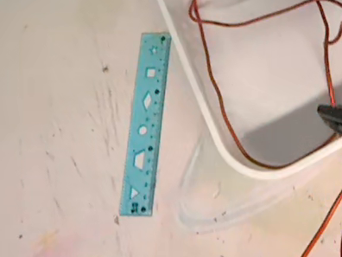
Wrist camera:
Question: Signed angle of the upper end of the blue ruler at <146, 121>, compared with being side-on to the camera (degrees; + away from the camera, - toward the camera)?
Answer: 11

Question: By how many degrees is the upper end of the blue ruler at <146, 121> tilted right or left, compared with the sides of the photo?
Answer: 6 deg right

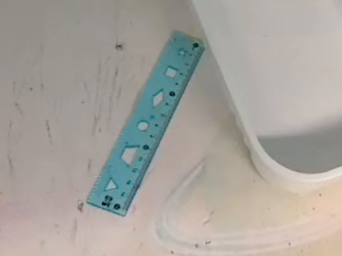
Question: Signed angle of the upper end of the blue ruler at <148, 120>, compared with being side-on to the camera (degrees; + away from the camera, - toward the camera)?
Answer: 21

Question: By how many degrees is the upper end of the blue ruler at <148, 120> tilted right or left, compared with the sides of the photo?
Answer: 26 deg right

